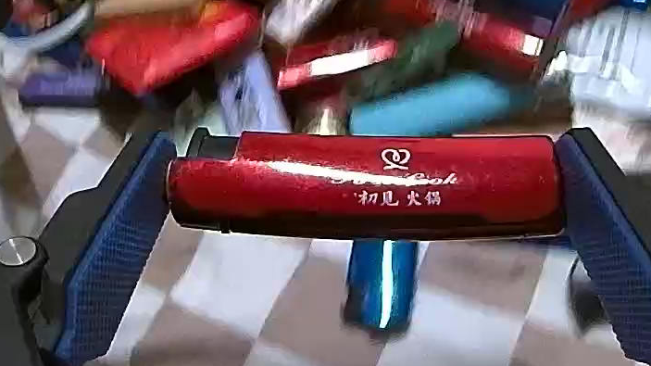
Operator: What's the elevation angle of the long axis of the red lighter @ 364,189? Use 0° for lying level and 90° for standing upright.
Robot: 11°
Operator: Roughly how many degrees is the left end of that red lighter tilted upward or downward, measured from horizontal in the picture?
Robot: 0°
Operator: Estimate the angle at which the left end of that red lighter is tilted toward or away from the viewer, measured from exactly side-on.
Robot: 0°
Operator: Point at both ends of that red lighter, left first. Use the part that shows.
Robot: 167,180 and 561,181
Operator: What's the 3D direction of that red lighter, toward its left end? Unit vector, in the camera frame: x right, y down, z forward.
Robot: (-1.00, -0.01, 0.07)
